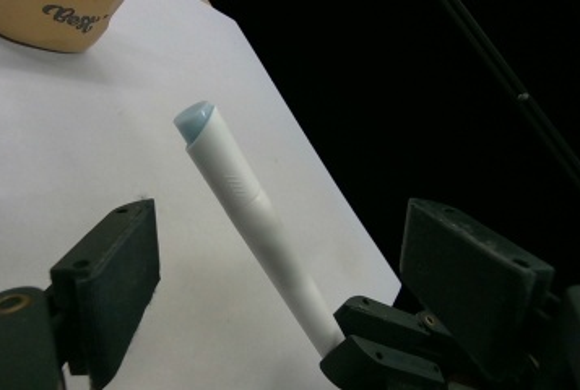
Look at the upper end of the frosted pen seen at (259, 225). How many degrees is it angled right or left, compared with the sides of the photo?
left by 30°
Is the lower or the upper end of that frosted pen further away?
lower
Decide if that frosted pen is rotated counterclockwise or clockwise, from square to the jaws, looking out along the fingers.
counterclockwise
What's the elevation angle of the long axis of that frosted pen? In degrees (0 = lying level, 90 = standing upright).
18°
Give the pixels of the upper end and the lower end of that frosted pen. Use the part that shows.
(190, 106) and (332, 351)
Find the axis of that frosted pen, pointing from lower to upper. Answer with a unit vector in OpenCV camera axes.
[-0.37, -0.76, -0.53]
